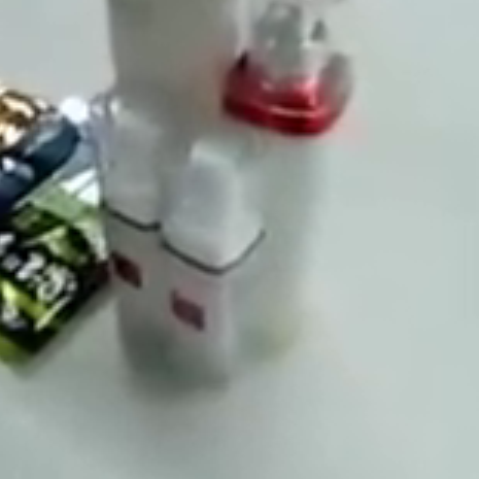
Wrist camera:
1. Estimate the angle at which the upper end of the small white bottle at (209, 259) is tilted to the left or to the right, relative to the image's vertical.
4° right
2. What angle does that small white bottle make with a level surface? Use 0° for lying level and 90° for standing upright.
83°
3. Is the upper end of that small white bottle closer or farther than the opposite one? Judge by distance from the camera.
closer
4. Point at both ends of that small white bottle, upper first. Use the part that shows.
(216, 137) and (201, 380)
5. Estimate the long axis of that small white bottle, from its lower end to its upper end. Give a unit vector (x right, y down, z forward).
x=0.07, y=-0.75, z=-0.65
